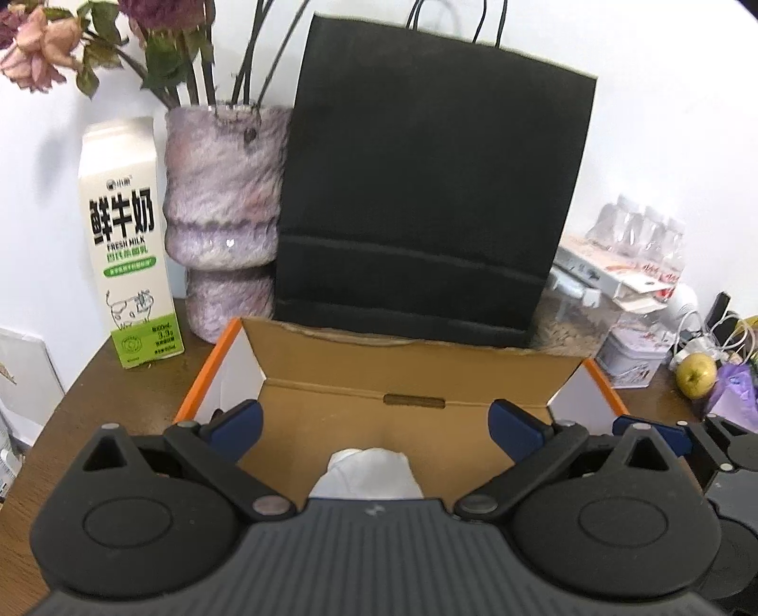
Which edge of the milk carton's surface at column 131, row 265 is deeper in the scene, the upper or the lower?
the lower edge
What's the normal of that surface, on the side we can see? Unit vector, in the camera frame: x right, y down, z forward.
[0.61, 0.46, -0.64]
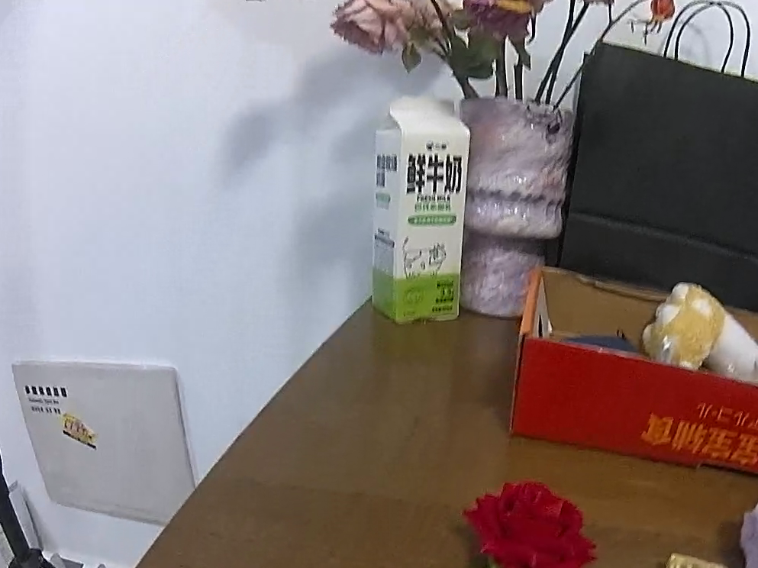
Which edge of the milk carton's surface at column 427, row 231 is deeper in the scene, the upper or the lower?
the lower edge
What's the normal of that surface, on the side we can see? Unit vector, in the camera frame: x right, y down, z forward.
[0.34, 0.23, -0.91]
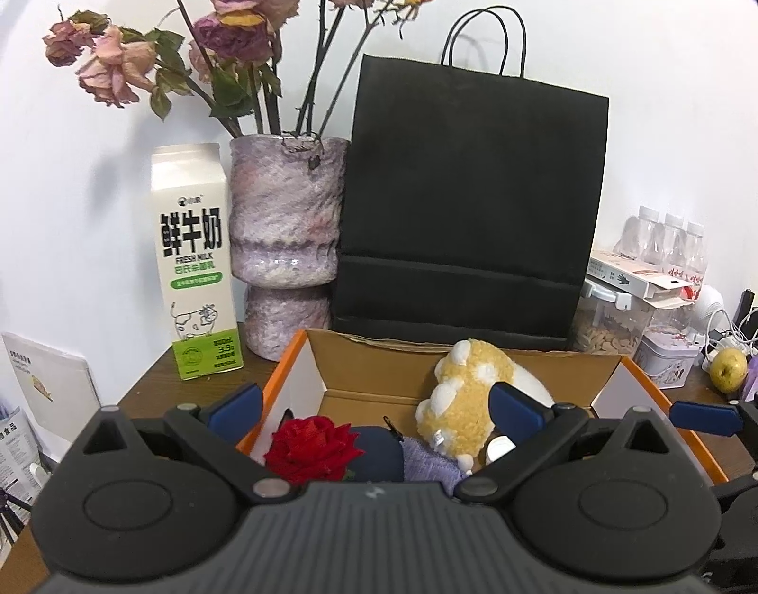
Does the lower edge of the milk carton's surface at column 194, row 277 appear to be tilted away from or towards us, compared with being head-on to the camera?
away from us
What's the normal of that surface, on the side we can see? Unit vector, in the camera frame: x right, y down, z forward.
[0.56, 0.34, -0.76]
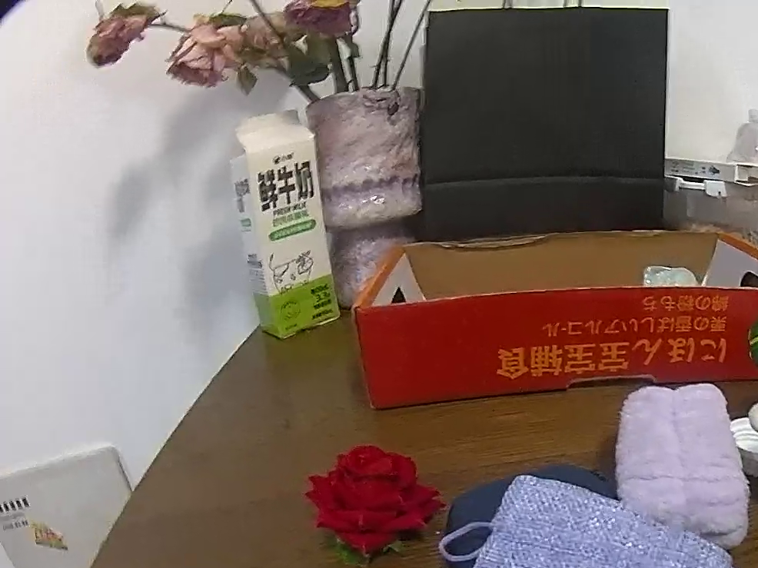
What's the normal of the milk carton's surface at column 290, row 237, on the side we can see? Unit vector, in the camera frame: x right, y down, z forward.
[0.47, 0.11, -0.88]
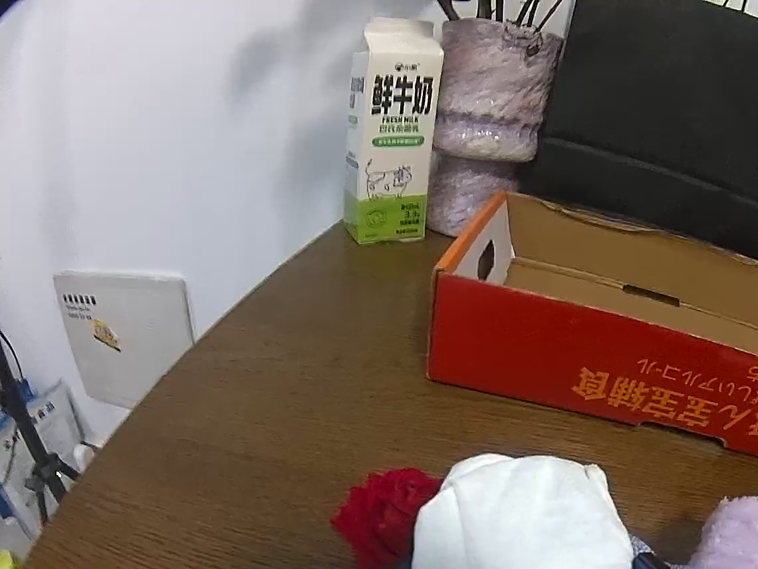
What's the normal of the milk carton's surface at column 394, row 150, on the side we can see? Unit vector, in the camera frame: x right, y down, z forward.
[0.29, 0.39, -0.87]
